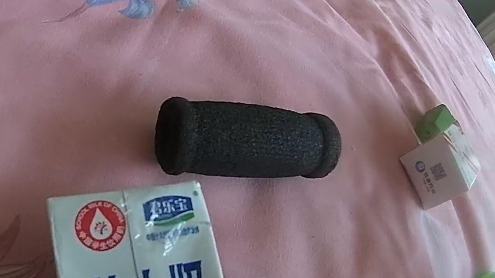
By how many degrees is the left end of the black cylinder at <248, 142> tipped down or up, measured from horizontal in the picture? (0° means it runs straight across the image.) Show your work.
Ends: left <155, 135>; right <340, 153>
Result: Up by 6°
